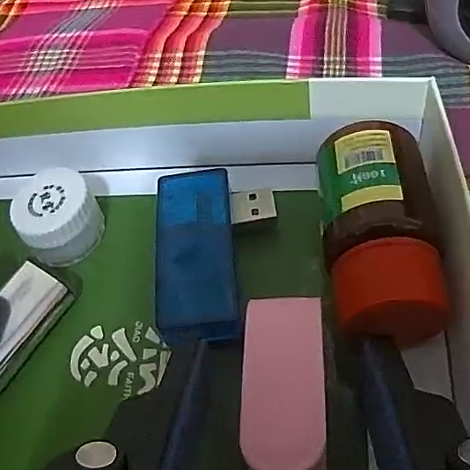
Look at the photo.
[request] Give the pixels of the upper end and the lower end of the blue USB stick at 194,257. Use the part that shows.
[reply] 191,169 and 199,345
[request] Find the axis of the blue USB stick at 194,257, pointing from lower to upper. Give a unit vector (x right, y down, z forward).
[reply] [-0.08, -0.81, 0.58]
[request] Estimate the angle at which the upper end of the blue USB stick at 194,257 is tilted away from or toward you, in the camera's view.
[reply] 35 degrees away.
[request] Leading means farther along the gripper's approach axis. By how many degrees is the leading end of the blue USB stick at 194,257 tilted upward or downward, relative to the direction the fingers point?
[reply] 37 degrees up.
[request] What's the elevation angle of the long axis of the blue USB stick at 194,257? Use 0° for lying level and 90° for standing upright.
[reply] 2 degrees.
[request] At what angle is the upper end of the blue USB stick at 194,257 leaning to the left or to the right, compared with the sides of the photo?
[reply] 3 degrees left.
